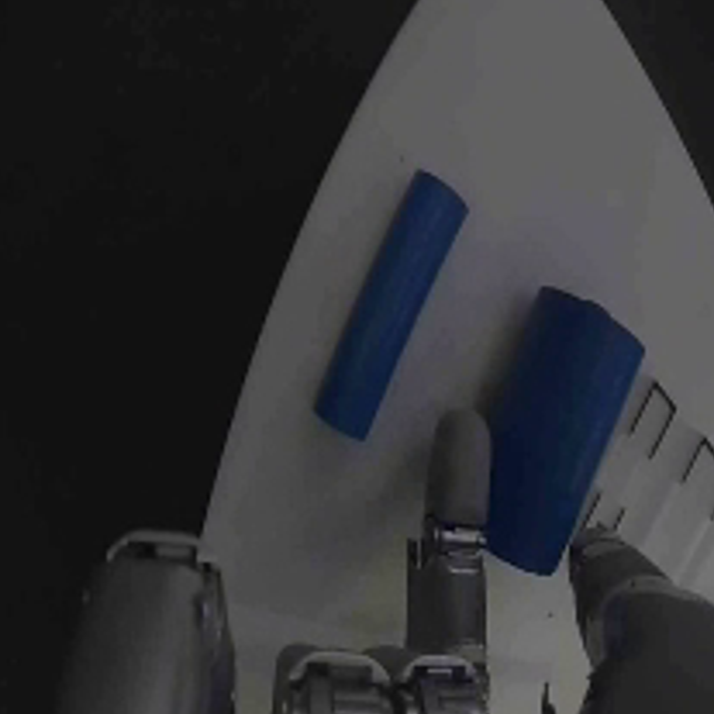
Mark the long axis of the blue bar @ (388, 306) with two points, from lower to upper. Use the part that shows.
(339, 429) and (445, 183)

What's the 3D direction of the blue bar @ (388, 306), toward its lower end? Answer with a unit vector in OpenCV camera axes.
x=-0.44, y=0.90, z=0.08

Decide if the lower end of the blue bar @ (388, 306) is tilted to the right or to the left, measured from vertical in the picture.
to the left

